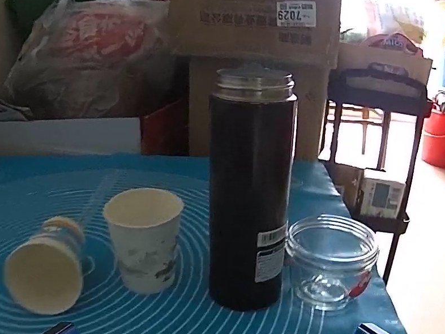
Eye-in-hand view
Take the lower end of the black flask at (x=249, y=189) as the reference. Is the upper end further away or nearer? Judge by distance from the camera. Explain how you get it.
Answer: Ends: upper (x=260, y=67); lower (x=236, y=310)
Axis, lower to upper (right, down, forward): x=0.07, y=-0.95, z=-0.30
Result: nearer
